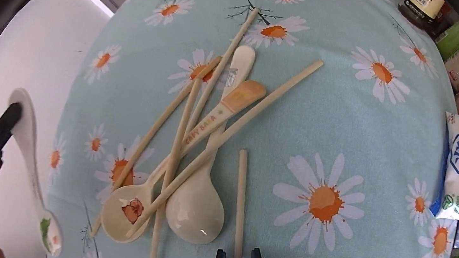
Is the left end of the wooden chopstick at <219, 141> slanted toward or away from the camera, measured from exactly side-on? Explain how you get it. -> Ends: left <127, 237>; right <322, 61>
Axis, right to left (right, down, forward): x=-0.73, y=0.65, z=-0.22
Result: Toward
